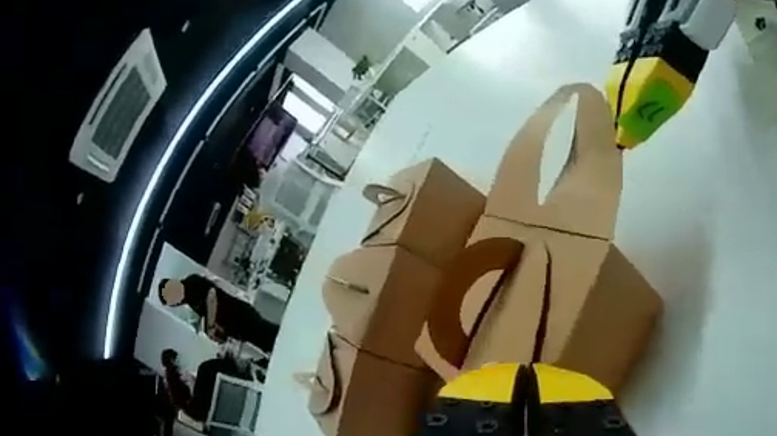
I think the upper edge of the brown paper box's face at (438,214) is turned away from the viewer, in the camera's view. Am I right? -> yes
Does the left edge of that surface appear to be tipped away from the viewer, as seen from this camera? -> no
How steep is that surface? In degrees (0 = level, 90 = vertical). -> 89 degrees
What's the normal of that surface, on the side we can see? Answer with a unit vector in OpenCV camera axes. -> (0.43, -0.12, -0.90)
